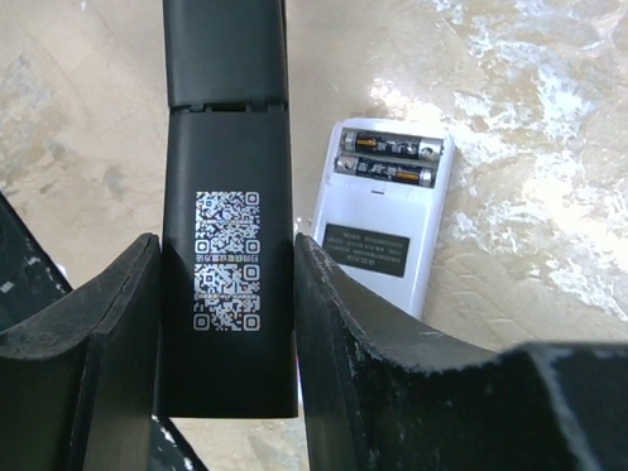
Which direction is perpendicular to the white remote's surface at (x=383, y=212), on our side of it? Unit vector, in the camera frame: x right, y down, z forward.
(-0.30, -0.16, -0.94)
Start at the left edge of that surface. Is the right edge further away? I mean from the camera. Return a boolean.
False
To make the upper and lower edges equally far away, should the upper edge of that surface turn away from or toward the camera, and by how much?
Turn it toward the camera by 12 degrees
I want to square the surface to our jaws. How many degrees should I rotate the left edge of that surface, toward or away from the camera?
Turn it toward the camera by 26 degrees
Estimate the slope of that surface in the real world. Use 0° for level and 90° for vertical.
5 degrees
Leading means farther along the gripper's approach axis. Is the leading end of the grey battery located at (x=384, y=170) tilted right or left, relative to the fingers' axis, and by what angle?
Left by 61 degrees
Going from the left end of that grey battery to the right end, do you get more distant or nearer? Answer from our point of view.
Nearer
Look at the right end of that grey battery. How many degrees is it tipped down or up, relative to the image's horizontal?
Down by 9 degrees
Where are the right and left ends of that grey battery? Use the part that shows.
(x=434, y=178) and (x=335, y=162)
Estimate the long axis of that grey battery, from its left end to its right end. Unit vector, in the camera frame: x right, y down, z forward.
(0.91, 0.22, -0.35)
